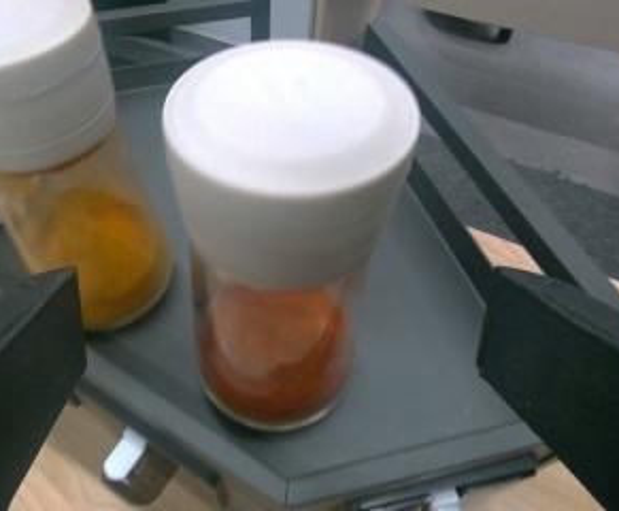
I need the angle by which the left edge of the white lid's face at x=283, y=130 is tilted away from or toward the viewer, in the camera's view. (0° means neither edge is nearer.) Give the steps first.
Normal (right, down, forward): (0.09, -0.58, -0.81)
Result: 3° toward

